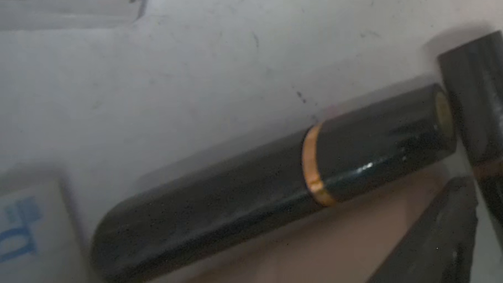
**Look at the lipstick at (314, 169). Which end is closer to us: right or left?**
right

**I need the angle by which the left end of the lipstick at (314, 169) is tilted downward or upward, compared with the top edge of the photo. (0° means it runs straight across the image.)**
23° down

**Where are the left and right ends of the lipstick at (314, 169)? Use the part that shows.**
(91, 264) and (451, 113)

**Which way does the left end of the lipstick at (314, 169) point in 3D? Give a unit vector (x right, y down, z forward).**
x=-0.78, y=0.24, z=0.57

